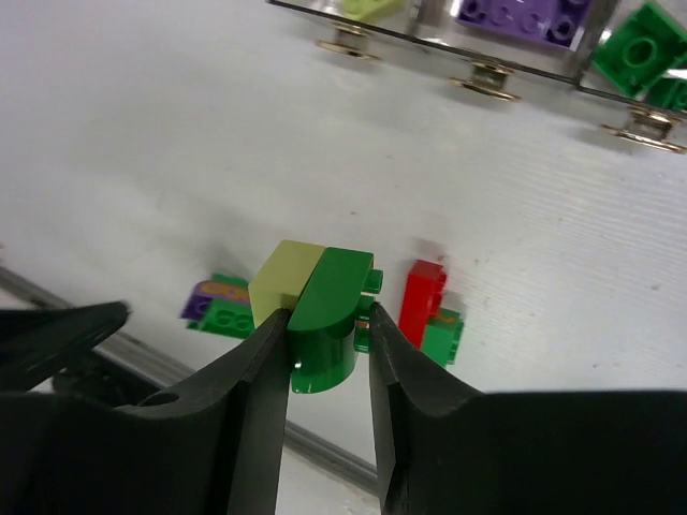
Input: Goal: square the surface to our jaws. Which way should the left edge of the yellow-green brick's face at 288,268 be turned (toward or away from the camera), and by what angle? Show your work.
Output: Normal (right, down, forward): (0.03, -0.84, -0.54)
Line between the fingertips: (1.00, -0.01, -0.01)
Result: turn it 3° away from the camera
